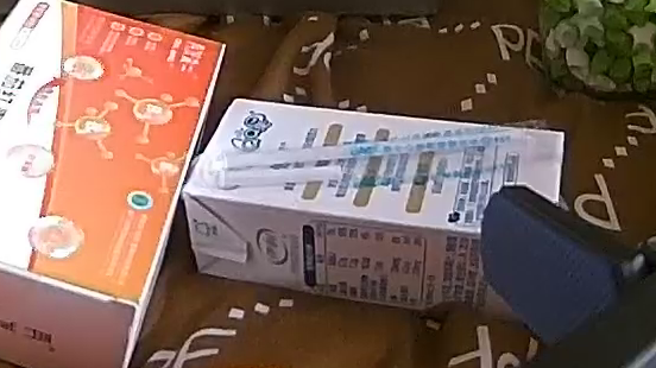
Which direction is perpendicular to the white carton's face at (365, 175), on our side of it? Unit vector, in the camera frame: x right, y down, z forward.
(-0.03, -0.74, -0.67)
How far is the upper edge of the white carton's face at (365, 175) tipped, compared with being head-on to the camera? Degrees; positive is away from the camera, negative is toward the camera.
49
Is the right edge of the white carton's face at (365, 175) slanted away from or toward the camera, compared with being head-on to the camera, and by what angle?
0°
